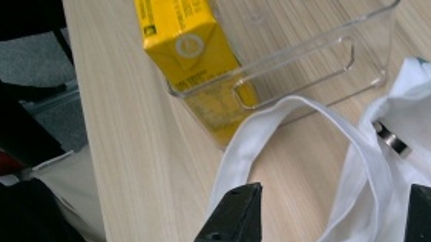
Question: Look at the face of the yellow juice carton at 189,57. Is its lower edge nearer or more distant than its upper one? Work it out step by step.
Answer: Normal (right, down, forward): [0.22, 0.73, -0.65]
Result: More distant.

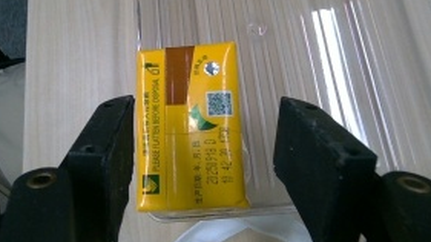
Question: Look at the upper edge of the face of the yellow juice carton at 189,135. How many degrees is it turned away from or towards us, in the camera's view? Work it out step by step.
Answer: Normal (right, down, forward): [-0.01, -0.21, -0.98]
Result: 10° away from us.

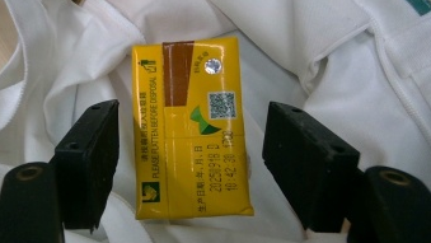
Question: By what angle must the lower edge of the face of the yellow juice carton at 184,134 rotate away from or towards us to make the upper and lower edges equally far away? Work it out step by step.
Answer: Normal (right, down, forward): [0.11, -0.08, -0.99]
Result: Turn it 2° away from us.

